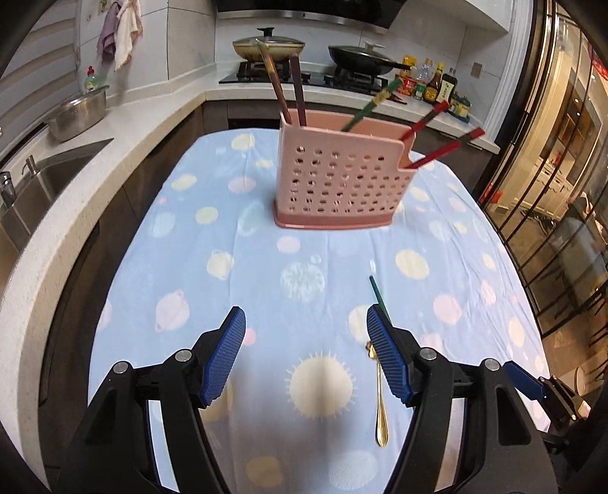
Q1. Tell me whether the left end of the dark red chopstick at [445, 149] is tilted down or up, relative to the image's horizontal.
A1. Down

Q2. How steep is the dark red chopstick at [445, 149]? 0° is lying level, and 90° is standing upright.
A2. 57°

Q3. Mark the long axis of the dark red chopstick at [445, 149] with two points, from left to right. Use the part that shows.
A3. [407, 170] and [483, 129]

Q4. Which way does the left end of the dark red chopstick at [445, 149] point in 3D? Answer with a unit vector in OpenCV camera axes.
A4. (-0.59, 0.28, 0.76)

